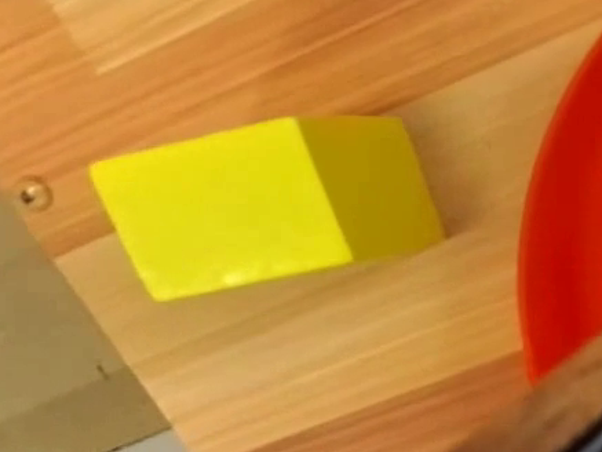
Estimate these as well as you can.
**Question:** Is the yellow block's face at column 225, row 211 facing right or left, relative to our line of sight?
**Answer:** left

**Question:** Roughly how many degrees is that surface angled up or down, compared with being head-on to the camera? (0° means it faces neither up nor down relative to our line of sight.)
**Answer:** 25° down

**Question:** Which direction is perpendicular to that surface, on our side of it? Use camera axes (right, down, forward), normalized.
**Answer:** [-0.43, 0.38, -0.82]

